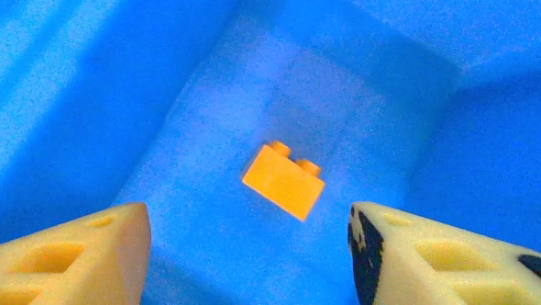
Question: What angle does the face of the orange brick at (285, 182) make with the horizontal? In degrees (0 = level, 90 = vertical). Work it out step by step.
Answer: Normal (right, down, forward): x=0.06, y=-0.01, z=-1.00
Up: x=0.11, y=0.01, z=-0.99
Result: 3 degrees

